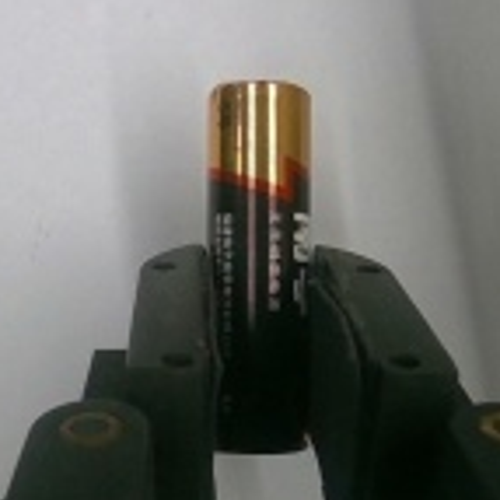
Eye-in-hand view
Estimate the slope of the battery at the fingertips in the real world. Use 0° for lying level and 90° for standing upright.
12 degrees

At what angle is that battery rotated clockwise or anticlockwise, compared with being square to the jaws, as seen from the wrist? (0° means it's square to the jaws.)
Anticlockwise by 2 degrees

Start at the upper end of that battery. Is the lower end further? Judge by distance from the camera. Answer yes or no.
Yes

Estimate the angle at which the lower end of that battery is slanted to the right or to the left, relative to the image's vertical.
Right by 1 degree

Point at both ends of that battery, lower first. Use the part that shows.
<263, 452> and <258, 81>

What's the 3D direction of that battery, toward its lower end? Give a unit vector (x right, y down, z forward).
[0.02, 0.99, 0.14]

